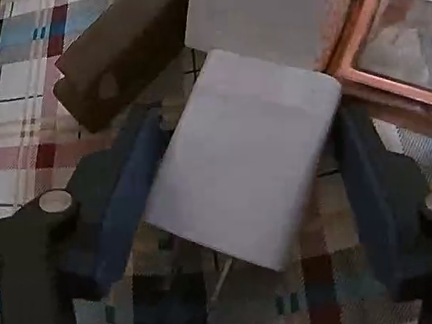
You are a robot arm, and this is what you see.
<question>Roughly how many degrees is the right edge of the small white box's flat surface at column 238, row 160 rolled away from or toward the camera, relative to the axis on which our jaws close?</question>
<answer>Toward by 8°.</answer>
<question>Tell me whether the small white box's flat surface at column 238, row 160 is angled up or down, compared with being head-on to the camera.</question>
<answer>Up.</answer>
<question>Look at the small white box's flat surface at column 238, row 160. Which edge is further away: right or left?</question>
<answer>Left.</answer>
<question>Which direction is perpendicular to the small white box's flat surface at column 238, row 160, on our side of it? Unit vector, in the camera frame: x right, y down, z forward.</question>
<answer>x=-0.19, y=-0.20, z=-0.96</answer>
